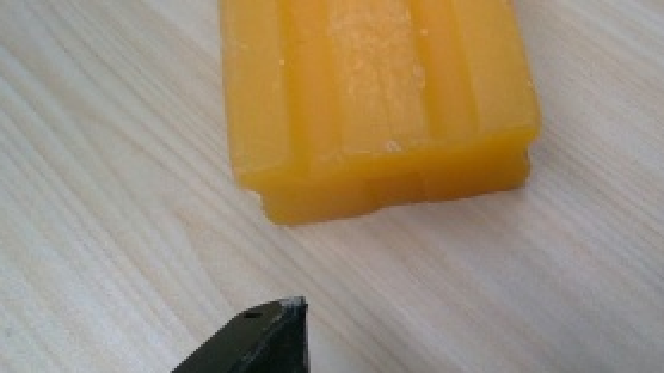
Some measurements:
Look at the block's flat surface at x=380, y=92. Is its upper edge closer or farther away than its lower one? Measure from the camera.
farther away
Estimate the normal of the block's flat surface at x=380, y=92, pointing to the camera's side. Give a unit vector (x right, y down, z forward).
[-0.21, -0.42, -0.88]
